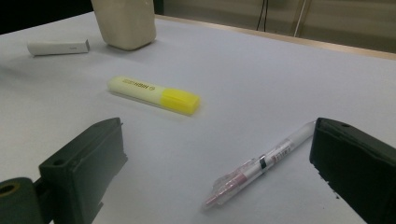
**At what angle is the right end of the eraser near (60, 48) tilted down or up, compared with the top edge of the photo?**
up by 2 deg

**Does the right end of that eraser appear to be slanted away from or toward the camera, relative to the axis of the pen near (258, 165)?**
toward

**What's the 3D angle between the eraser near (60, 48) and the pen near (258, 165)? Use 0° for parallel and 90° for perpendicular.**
26 deg

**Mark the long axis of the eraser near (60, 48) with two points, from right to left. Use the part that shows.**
(88, 47) and (27, 48)

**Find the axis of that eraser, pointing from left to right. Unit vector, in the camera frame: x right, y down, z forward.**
x=0.99, y=-0.07, z=0.14

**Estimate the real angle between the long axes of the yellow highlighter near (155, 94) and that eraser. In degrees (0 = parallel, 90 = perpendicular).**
33 deg

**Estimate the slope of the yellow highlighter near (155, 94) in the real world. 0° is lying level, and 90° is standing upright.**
1 deg

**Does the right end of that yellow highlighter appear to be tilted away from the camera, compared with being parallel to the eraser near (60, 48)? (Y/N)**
N

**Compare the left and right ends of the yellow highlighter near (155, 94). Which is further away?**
left

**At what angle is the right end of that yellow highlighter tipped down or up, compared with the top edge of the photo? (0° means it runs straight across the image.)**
down by 17 deg

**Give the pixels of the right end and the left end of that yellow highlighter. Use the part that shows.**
(198, 107) and (108, 80)

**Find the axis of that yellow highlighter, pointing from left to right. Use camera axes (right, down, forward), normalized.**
x=0.91, y=0.28, z=-0.31

